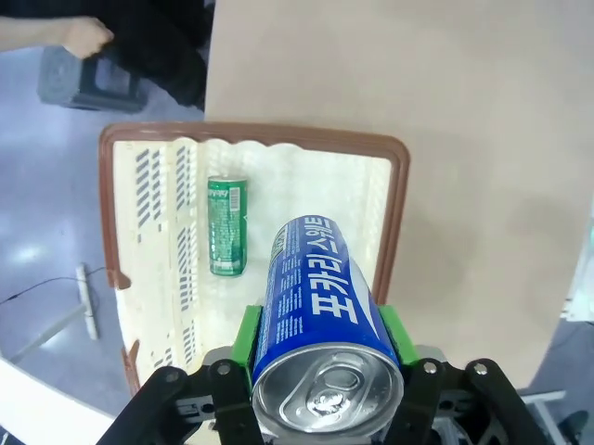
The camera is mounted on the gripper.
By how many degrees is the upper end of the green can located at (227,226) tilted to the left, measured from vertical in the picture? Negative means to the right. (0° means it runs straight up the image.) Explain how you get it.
Ends: upper (227,176); lower (228,275)
Result: 0
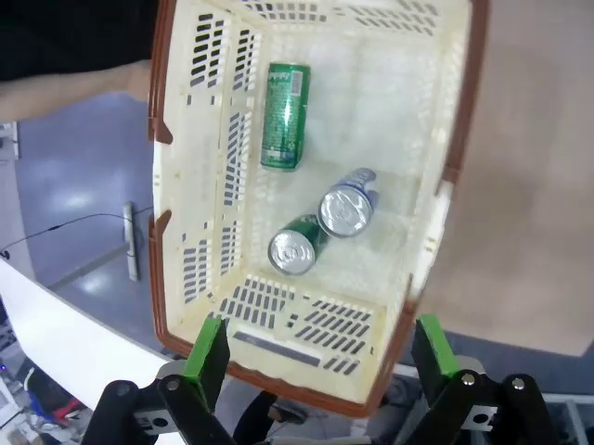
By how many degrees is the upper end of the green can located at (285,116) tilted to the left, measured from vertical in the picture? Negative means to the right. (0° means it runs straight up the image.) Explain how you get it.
Ends: upper (289,63); lower (282,170)
Result: -4
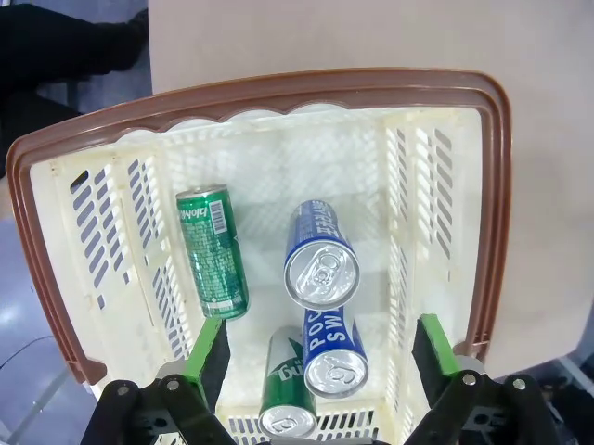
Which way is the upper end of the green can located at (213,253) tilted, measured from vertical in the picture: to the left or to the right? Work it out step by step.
Ends: upper (201,187); lower (228,319)
Result: To the left.
